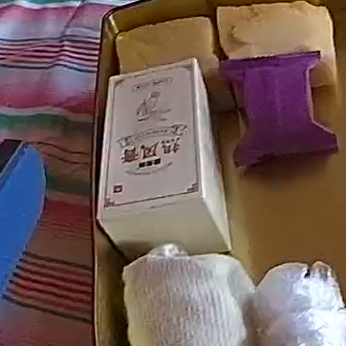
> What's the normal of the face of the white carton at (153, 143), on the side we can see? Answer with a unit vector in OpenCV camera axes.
x=-0.31, y=-0.59, z=-0.74
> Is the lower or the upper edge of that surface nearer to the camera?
the lower edge
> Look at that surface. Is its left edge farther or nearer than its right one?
farther
